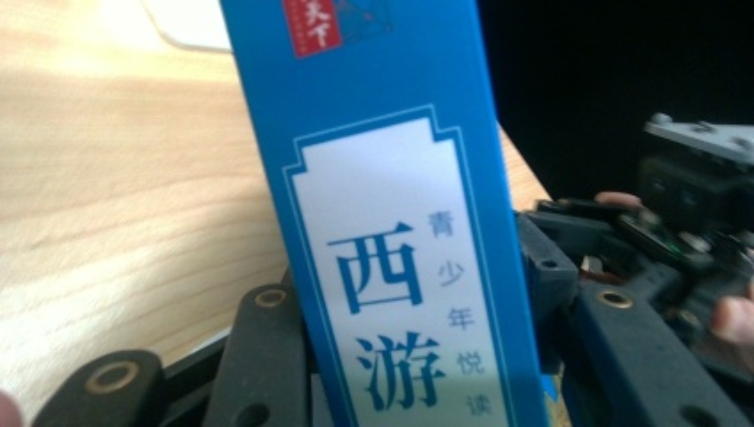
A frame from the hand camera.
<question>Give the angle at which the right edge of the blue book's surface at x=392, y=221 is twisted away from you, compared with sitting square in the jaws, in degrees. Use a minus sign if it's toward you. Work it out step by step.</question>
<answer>Normal (right, down, forward): (-0.16, 0.23, -0.96)
Line between the fingertips: (1.00, 0.00, 0.00)
Result: -9</answer>
